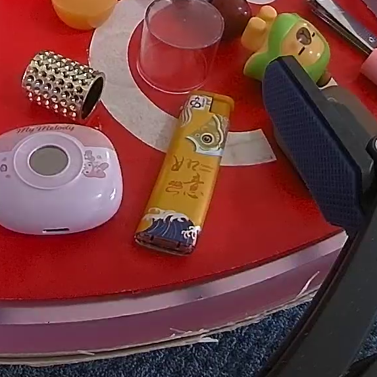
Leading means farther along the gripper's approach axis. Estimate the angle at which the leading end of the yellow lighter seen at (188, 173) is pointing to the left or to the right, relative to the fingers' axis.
Right by 22 degrees
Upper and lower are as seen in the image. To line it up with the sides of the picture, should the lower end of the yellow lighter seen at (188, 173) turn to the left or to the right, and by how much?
Turn it right by 16 degrees
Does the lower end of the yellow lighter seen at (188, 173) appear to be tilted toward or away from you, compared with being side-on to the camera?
Toward
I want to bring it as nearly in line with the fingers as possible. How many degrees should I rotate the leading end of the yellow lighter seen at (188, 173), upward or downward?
Turn it down by 13 degrees
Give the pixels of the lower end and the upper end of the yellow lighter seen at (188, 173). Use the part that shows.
(162, 251) and (209, 92)
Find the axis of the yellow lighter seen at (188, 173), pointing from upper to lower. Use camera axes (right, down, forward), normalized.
x=-0.21, y=0.85, z=-0.48
